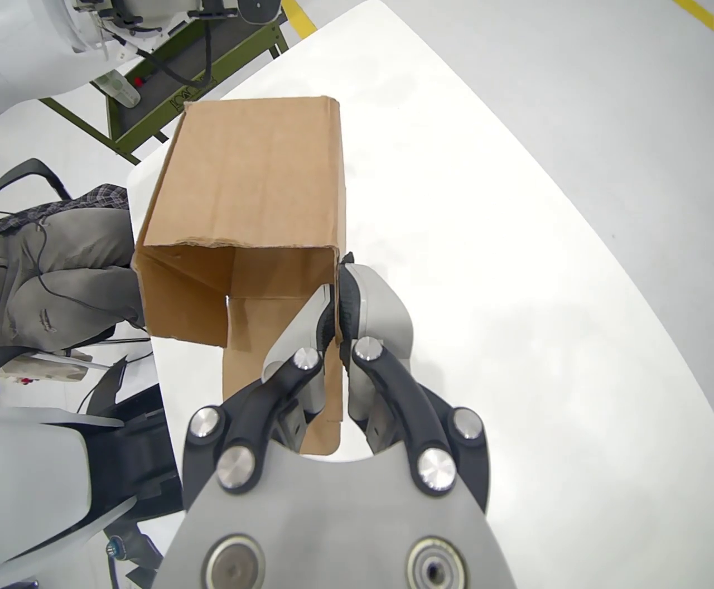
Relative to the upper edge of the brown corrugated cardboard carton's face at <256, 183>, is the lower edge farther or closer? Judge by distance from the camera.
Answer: Closer
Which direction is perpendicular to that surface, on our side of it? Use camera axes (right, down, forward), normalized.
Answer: (0.03, -0.23, -0.97)
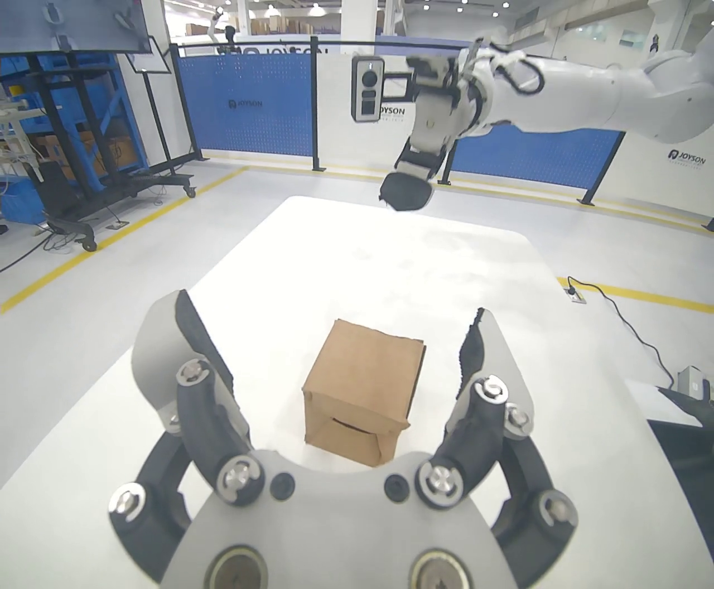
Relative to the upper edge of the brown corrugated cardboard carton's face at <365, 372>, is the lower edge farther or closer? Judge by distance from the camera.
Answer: Closer
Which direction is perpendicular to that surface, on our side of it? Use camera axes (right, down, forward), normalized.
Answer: (0.06, -0.78, -0.63)
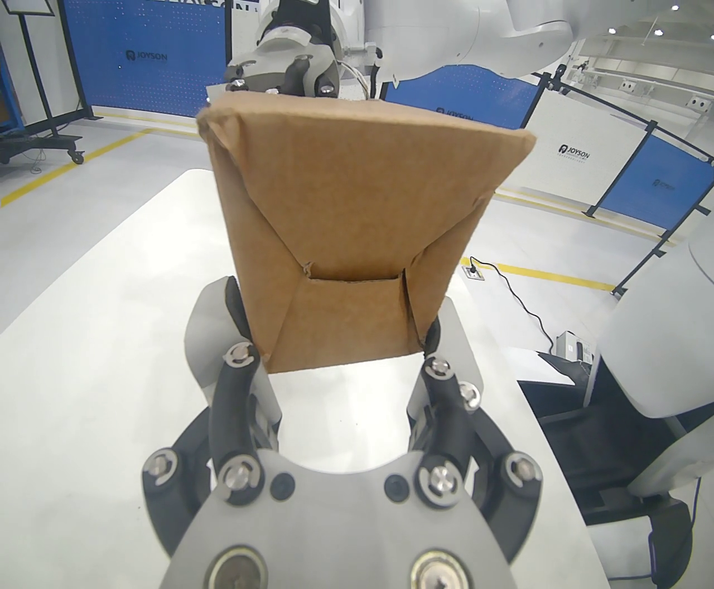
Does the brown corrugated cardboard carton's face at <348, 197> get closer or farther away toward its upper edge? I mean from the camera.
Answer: Closer
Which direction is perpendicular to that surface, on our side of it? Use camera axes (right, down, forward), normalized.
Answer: (0.20, 0.66, -0.72)
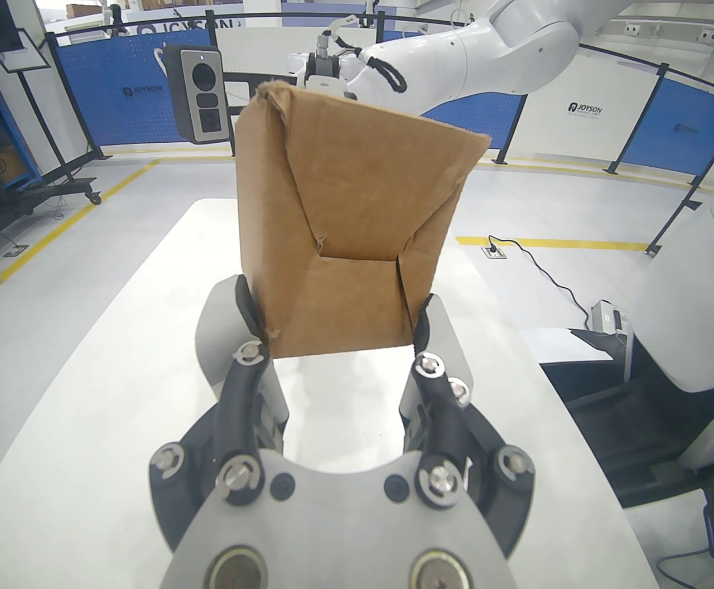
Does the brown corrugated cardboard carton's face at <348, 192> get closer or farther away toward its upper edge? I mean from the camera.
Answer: Closer
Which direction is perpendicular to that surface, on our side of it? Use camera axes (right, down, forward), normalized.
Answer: (0.27, 0.54, -0.79)
